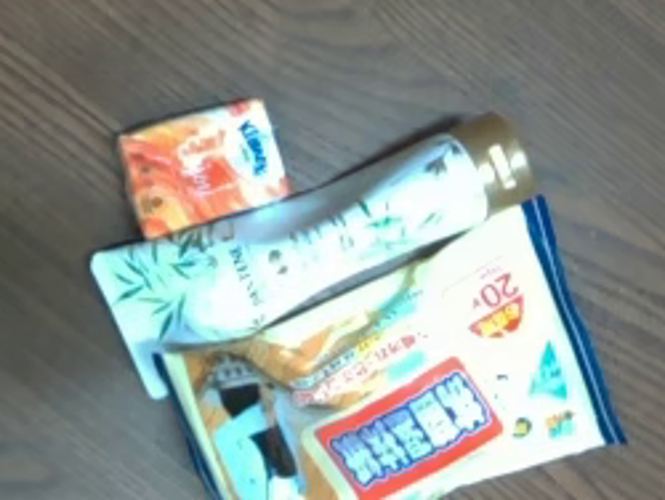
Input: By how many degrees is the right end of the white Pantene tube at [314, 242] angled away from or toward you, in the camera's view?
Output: 4 degrees away
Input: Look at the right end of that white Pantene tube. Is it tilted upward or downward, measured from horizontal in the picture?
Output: up
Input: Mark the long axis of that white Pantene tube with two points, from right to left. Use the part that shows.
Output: [524, 153] and [114, 326]
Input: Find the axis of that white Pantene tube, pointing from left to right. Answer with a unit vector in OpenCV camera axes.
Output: [0.92, -0.39, 0.08]
